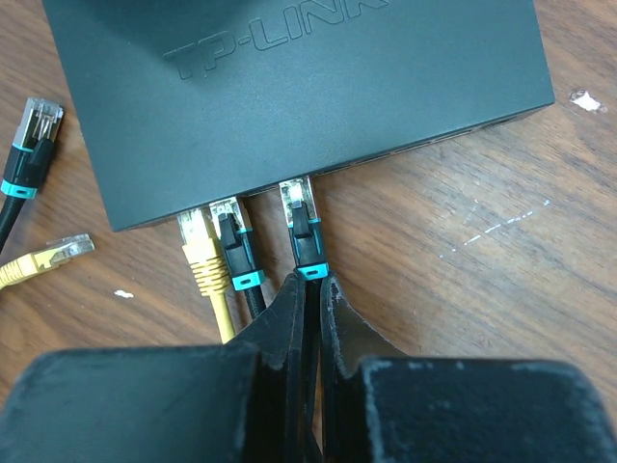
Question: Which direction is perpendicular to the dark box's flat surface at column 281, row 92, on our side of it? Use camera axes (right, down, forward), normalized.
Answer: [-0.17, 0.08, -0.98]

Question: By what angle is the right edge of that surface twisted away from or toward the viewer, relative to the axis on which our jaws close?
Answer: toward the viewer by 8°

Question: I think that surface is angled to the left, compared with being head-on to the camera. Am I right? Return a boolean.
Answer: true

